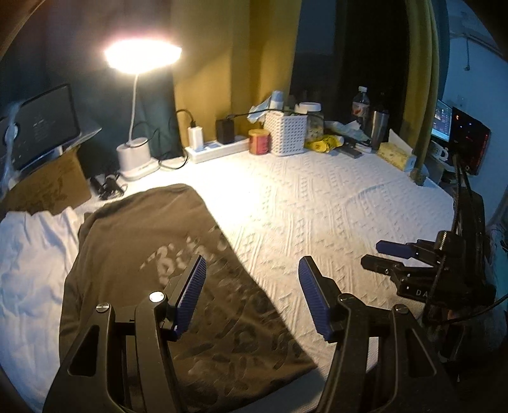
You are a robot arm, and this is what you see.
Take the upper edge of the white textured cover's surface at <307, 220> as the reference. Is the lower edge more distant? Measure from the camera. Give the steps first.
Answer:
Normal (right, down, forward): (0.01, -0.78, -0.62)
Result: no
